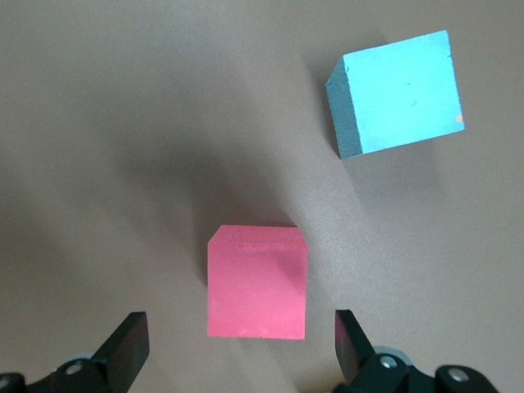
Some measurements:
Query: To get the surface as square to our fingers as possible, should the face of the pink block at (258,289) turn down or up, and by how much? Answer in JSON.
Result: {"turn": "down", "degrees": 4}
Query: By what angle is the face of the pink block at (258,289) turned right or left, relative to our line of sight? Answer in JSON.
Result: {"direction": "left", "degrees": 1}
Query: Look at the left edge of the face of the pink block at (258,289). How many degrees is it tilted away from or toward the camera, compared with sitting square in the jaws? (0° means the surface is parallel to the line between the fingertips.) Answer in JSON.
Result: {"direction": "away", "degrees": 1}
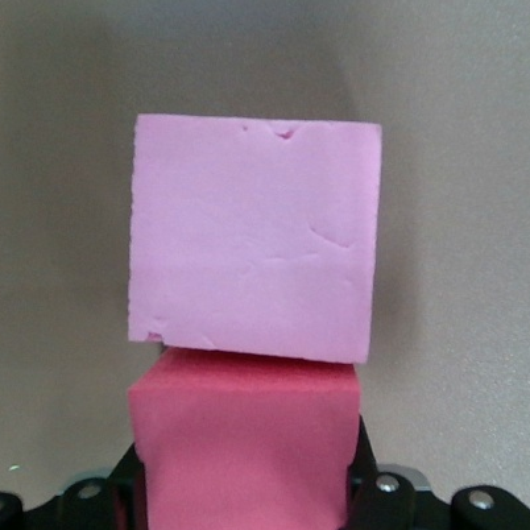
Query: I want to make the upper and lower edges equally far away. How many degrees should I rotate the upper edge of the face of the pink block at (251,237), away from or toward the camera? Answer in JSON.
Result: {"turn": "away", "degrees": 1}
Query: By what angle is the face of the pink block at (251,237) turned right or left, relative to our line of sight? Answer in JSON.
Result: {"direction": "left", "degrees": 13}
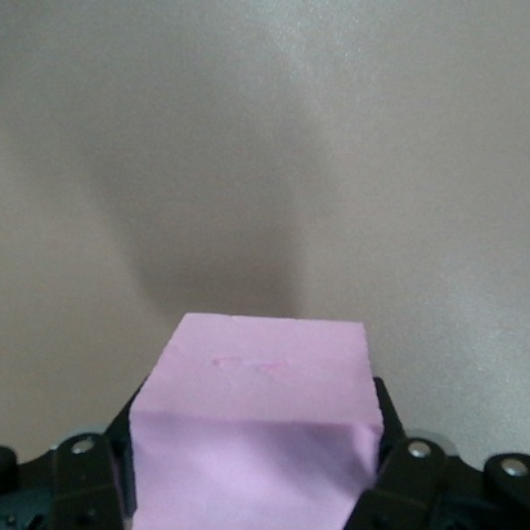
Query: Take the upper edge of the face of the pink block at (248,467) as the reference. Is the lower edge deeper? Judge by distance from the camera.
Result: yep
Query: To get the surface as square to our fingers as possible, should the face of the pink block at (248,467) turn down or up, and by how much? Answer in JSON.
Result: {"turn": "up", "degrees": 6}
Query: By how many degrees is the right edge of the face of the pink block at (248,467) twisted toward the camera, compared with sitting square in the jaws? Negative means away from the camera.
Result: 3
